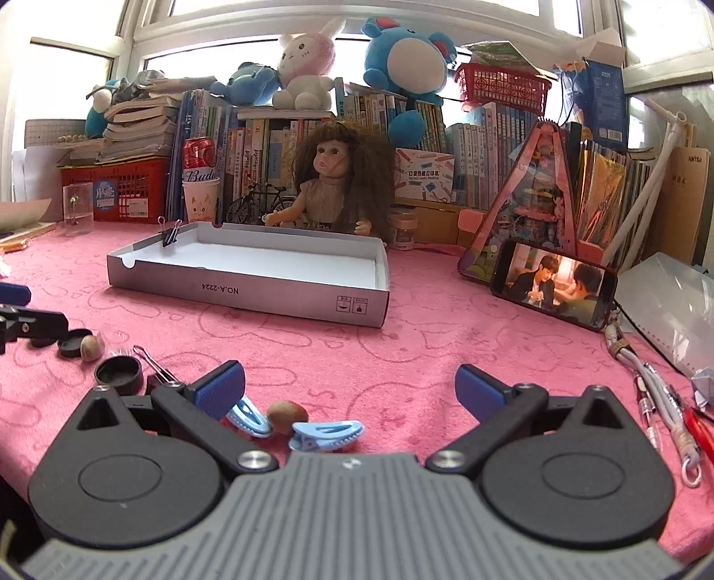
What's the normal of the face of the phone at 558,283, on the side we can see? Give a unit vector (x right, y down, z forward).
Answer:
(-0.57, -0.12, -0.81)
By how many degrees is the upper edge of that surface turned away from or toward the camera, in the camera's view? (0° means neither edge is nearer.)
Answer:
away by 8°
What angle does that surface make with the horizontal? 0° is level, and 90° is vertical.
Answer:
70°
